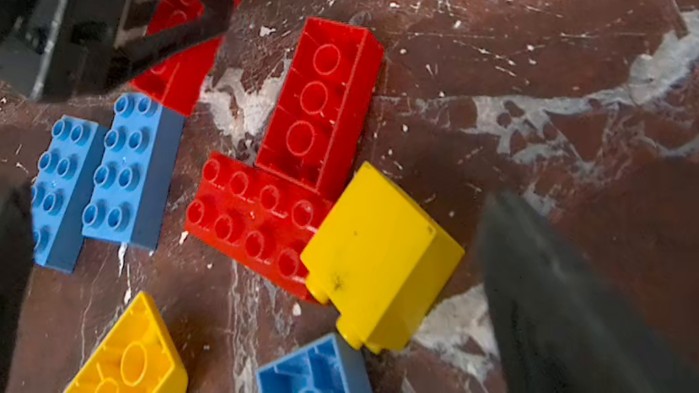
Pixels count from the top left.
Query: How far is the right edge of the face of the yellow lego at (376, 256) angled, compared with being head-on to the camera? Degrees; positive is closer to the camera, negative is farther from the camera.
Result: 22
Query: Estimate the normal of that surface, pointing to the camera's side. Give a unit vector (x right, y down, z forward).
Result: (-0.40, -0.23, -0.88)
